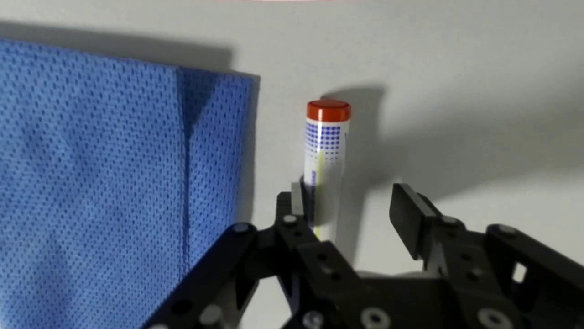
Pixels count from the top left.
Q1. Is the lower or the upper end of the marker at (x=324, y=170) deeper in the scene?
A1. the lower end

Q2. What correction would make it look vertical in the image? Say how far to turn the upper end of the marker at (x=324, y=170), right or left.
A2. turn it left by 2°

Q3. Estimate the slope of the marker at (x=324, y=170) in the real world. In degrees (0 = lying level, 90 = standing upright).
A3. 3°

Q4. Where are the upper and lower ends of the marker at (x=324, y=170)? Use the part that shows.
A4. (x=327, y=99) and (x=322, y=241)

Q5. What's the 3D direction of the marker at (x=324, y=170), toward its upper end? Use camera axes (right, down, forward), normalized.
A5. x=-0.01, y=-0.91, z=-0.41

